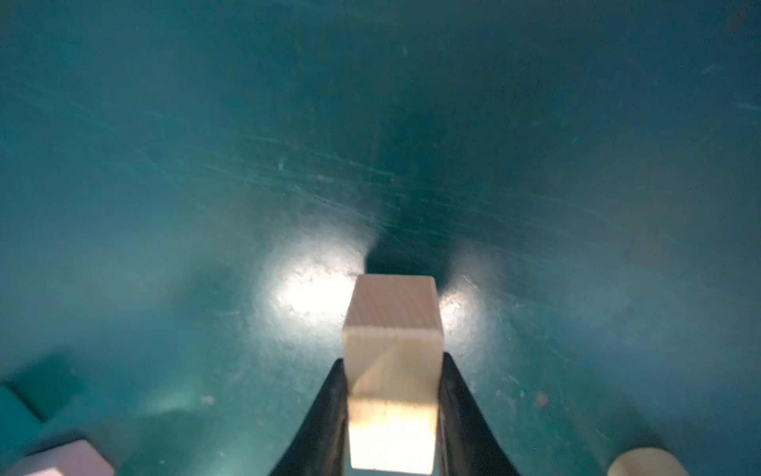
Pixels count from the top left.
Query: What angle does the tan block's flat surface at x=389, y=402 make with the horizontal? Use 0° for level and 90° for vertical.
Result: 3°
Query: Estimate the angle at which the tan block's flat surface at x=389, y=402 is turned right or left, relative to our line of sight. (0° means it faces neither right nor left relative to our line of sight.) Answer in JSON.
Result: {"direction": "left", "degrees": 2}
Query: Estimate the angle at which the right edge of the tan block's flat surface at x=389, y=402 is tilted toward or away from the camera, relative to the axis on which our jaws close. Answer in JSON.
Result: {"direction": "toward", "degrees": 3}
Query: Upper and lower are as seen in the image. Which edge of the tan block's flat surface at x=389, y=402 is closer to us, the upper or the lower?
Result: Upper
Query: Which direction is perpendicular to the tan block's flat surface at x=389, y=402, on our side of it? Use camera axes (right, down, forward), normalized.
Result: [-0.05, 0.37, -0.93]
